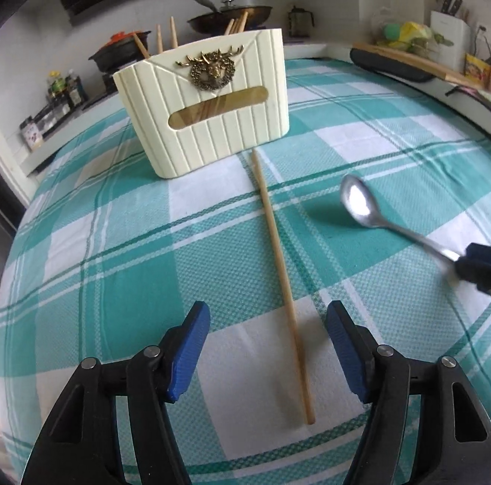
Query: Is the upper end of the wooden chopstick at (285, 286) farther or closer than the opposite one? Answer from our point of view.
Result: farther
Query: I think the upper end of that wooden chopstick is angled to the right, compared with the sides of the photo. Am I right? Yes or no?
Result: no
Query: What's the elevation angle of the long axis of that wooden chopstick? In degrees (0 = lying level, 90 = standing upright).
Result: 0 degrees
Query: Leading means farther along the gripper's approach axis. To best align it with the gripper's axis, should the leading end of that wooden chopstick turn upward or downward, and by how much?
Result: turn it 40 degrees downward
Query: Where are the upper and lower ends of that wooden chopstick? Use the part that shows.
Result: (254, 148) and (312, 423)
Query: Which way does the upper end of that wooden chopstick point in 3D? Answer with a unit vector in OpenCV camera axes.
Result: (-0.10, -0.80, 0.59)
